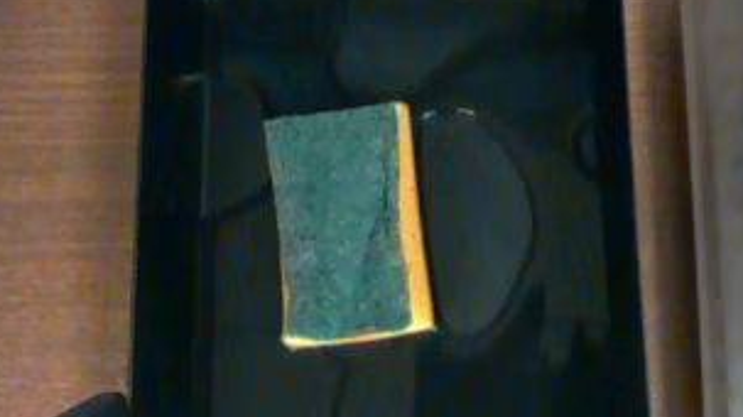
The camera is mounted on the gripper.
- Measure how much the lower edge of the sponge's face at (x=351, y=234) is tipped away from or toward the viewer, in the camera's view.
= 4° toward the viewer.
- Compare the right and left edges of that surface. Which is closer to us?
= The right edge.
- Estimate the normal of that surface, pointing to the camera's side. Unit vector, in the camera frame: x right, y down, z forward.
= x=-0.20, y=-0.10, z=-0.98
